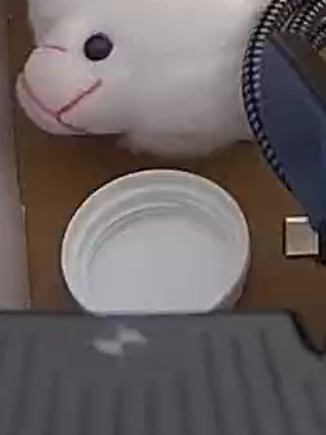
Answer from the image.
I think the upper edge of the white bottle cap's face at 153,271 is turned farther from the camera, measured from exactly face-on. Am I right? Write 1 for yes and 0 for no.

1

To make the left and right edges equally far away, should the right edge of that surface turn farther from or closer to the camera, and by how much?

Turn it 3° farther from the camera.

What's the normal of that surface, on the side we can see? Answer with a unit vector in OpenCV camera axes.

[-0.04, -0.22, -0.97]

